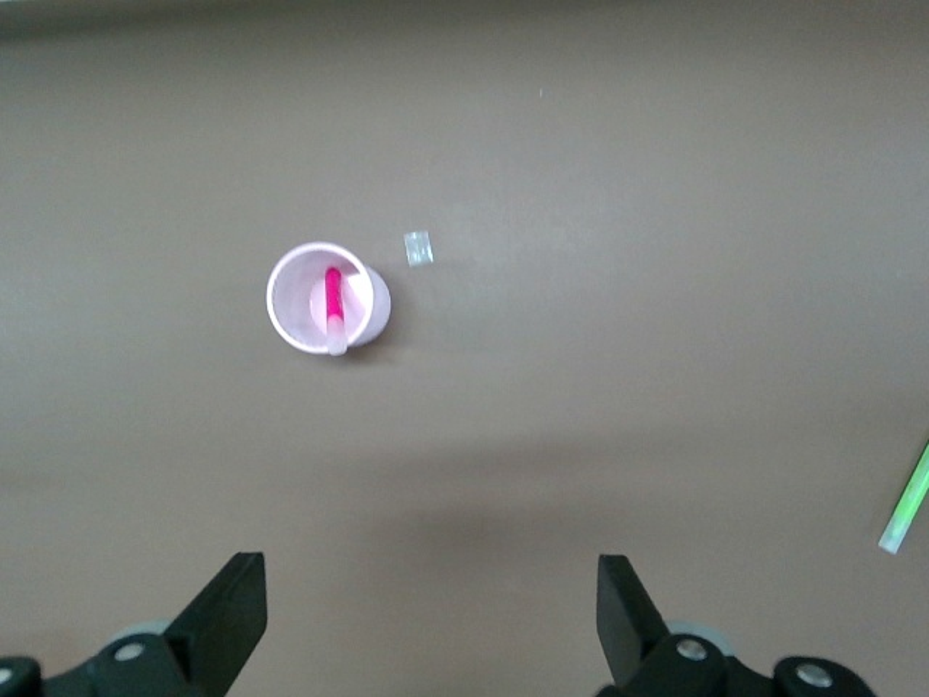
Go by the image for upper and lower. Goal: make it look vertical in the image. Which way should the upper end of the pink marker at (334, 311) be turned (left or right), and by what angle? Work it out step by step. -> Ends: upper (331, 267); lower (337, 355)
Result: Turn it 4° right.
